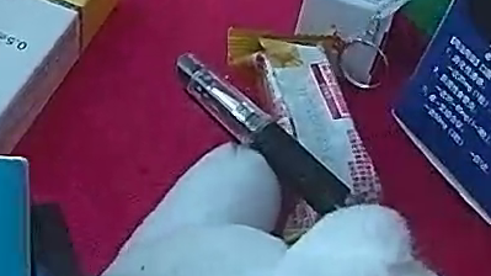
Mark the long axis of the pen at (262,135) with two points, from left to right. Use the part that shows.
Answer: (175,61) and (347,211)
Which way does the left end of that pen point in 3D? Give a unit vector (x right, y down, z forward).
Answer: [-0.71, -0.61, 0.36]
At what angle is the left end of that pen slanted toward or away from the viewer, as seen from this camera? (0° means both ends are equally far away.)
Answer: 21° away from the viewer
